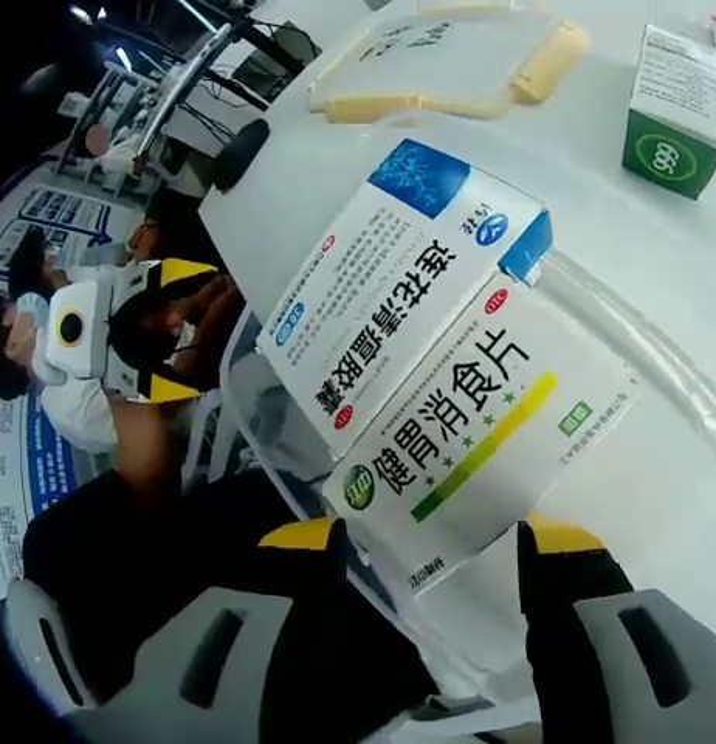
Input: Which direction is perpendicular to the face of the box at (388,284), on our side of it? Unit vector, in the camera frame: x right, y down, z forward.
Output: [-0.58, -0.04, -0.81]
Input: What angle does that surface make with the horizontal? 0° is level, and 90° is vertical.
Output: 1 degree.
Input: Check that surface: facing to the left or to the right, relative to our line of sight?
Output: Left.
